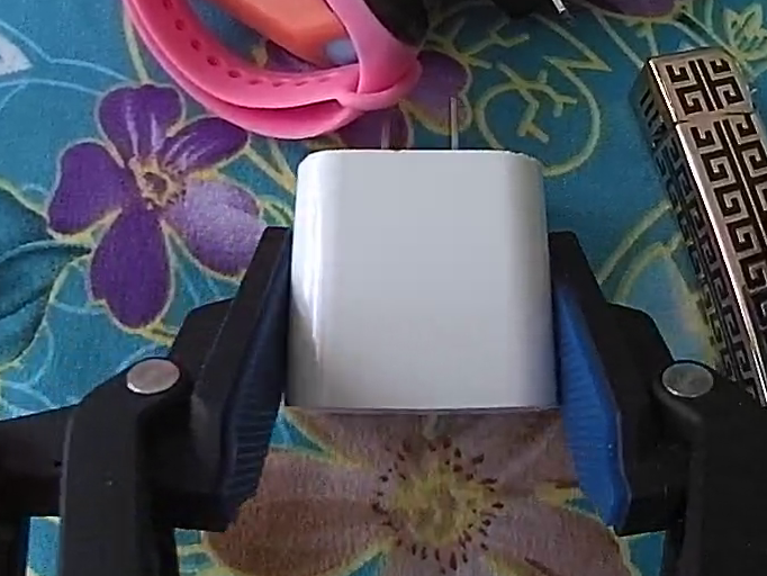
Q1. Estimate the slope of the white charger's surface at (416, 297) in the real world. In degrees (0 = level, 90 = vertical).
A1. 2°

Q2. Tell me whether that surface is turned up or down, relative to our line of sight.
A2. up

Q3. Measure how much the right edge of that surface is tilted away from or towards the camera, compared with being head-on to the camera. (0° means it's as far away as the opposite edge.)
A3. 0°

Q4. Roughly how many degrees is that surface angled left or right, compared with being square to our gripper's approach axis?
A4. left by 2°

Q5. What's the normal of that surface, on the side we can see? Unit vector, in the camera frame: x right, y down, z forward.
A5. (-0.05, -0.18, -0.98)

